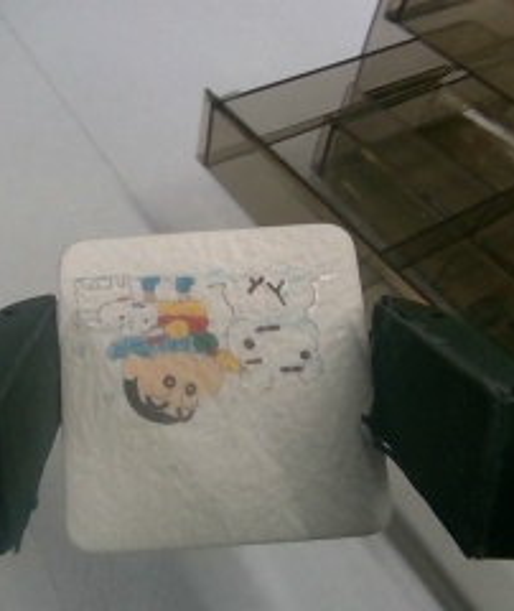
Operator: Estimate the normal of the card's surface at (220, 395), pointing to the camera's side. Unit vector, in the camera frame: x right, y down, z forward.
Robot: x=0.16, y=-0.15, z=-0.98
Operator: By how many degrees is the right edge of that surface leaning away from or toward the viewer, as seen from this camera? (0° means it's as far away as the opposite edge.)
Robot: Away from the viewer by 6°
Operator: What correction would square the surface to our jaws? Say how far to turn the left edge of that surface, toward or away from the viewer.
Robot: 0°
